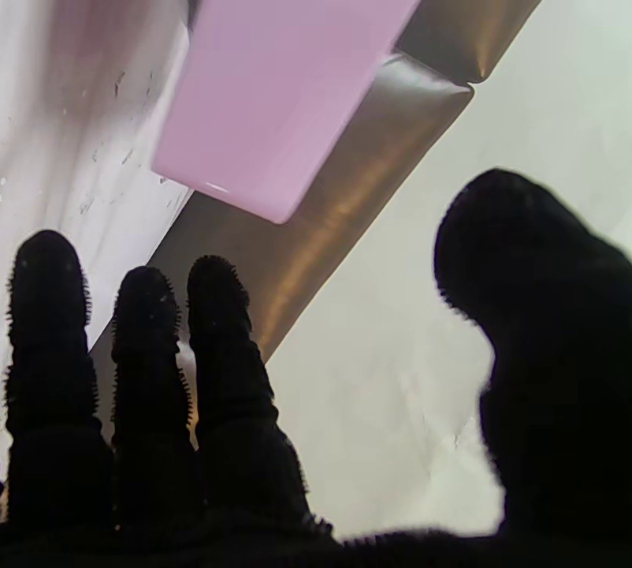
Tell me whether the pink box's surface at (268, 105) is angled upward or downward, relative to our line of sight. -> down
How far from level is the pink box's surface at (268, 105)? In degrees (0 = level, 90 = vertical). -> 71 degrees
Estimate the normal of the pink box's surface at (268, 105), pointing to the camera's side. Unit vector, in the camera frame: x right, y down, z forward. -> x=0.10, y=0.54, z=-0.84
